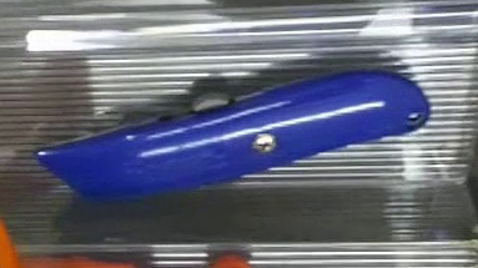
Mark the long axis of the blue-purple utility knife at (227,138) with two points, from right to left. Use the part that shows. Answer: (425,87) and (42,186)
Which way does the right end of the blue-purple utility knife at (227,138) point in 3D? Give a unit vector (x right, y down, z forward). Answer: (0.97, -0.24, -0.07)
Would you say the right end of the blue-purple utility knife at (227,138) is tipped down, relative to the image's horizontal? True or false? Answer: false
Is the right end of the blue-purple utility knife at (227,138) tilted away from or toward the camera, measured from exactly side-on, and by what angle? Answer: toward by 5 degrees
